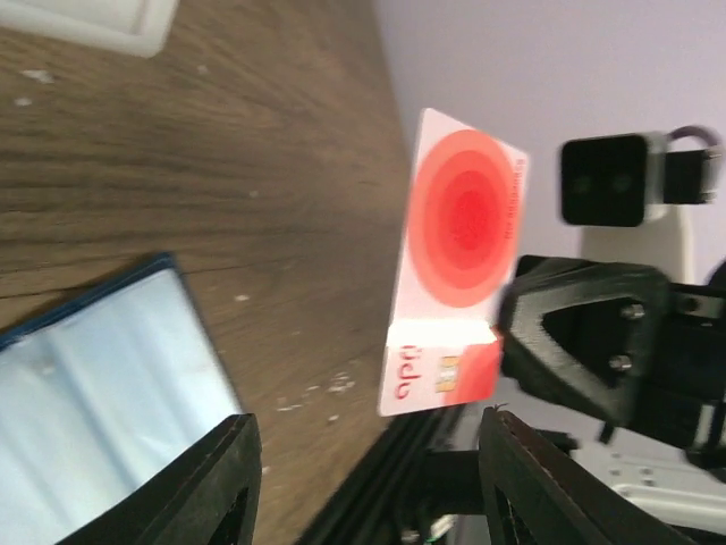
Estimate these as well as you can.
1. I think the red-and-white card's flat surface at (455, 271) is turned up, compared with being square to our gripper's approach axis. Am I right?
yep
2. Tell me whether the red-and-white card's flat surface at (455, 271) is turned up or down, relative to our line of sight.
down
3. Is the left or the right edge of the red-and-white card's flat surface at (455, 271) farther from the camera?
right
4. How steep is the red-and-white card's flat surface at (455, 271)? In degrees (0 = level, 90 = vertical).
35 deg
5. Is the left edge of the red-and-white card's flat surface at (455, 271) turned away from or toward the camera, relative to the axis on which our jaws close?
toward
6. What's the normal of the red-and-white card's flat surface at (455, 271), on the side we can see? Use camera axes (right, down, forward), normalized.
[0.59, 0.13, -0.79]
